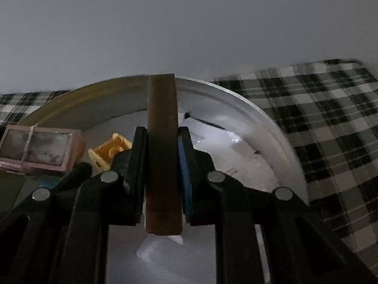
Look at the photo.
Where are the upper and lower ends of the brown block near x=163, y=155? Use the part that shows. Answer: x=162, y=74 and x=164, y=235
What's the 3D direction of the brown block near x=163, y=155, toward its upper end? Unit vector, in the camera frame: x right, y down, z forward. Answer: [-0.06, -0.95, 0.32]
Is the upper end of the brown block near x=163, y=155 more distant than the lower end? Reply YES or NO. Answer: YES
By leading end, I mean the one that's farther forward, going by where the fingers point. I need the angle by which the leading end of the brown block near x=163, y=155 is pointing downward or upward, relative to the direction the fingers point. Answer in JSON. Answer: {"direction": "up", "degrees": 39}
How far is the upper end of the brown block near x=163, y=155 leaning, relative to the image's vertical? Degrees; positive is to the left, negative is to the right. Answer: 1
